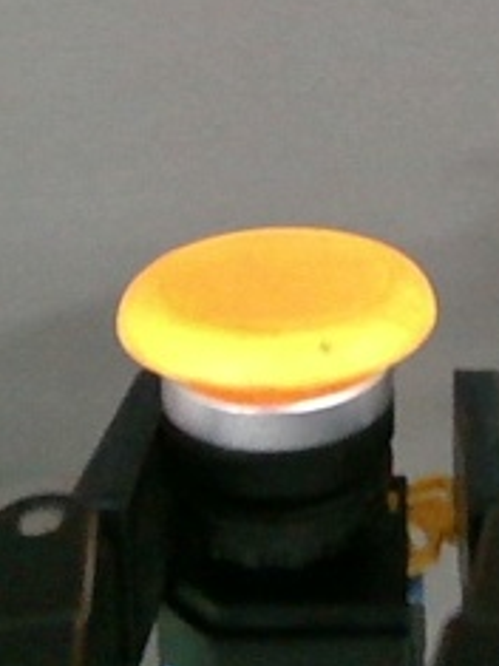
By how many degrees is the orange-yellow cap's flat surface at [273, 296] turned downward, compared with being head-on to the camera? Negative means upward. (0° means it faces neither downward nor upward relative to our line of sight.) -62
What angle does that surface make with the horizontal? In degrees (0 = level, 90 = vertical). 86°.
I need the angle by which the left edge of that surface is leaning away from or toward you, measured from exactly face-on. Away by 6°.
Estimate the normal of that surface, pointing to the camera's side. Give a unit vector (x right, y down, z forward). [-0.06, -0.87, -0.50]
